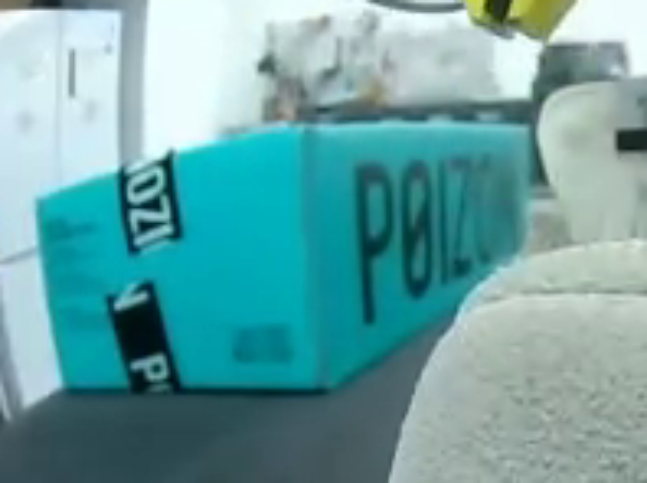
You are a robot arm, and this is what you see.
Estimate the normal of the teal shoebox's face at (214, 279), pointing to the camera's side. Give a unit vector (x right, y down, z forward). x=-0.53, y=0.16, z=-0.83
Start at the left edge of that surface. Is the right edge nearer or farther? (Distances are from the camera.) Nearer
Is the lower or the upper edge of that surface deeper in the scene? Lower
